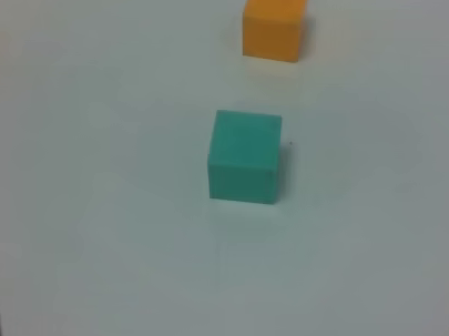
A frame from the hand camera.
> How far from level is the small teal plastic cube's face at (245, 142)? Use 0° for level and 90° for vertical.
3°
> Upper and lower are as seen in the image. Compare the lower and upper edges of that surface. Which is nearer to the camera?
lower
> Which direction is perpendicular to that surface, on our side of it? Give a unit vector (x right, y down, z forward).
x=0.00, y=-0.57, z=-0.82
